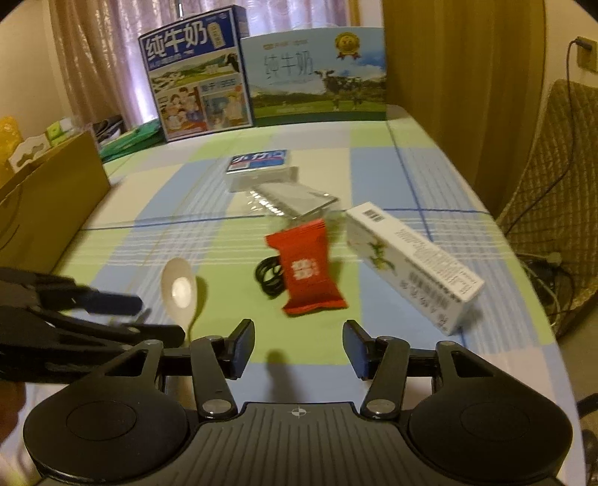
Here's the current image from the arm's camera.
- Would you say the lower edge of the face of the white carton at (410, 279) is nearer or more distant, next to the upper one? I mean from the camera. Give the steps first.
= Normal (right, down, forward): (-0.86, 0.36, -0.36)
Result: more distant
